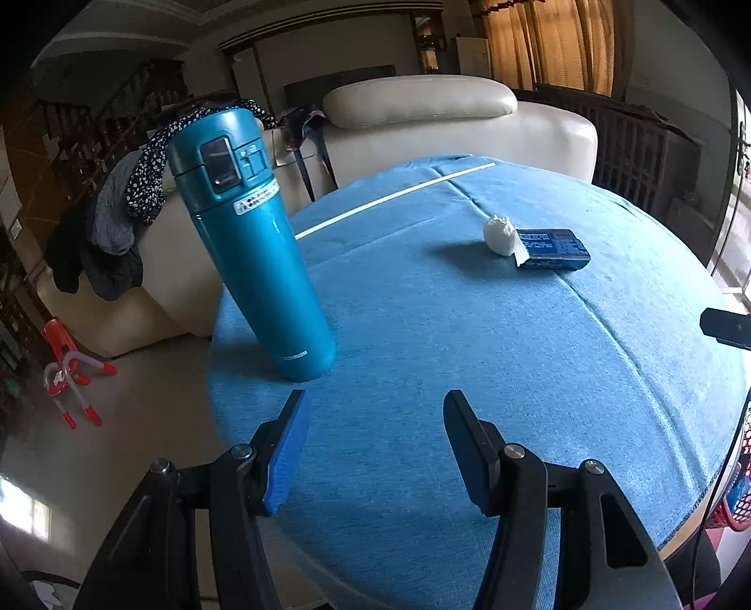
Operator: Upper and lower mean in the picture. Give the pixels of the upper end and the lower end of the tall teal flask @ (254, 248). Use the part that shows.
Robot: (202, 118) and (320, 376)
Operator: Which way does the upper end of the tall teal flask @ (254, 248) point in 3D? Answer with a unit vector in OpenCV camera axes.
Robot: x=-0.15, y=-0.70, z=-0.69
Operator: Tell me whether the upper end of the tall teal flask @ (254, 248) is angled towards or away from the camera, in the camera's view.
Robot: Towards the camera
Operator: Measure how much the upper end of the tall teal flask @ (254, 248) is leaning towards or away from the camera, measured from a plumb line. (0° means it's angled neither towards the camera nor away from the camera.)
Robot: Towards the camera by 2 deg
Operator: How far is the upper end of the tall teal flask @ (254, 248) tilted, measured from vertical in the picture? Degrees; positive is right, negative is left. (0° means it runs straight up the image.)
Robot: -25
